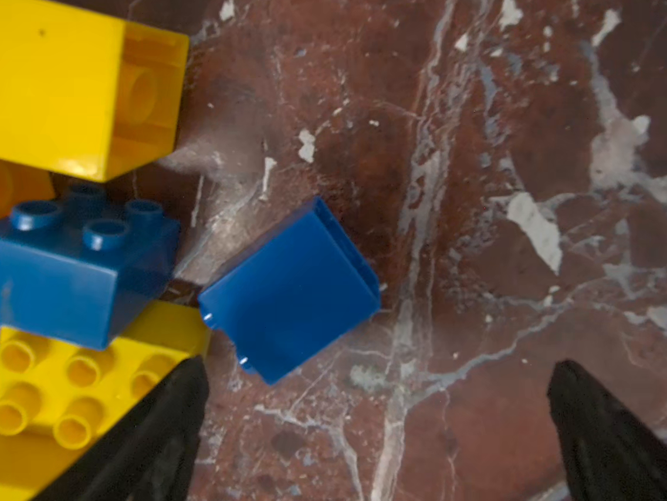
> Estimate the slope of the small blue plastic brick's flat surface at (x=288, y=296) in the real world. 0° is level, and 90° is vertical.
1°
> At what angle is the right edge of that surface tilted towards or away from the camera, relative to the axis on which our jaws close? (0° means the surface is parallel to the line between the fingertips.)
Away by 1°
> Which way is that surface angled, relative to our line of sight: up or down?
Down
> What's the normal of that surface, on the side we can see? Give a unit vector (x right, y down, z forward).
(-0.06, 0.41, -0.91)
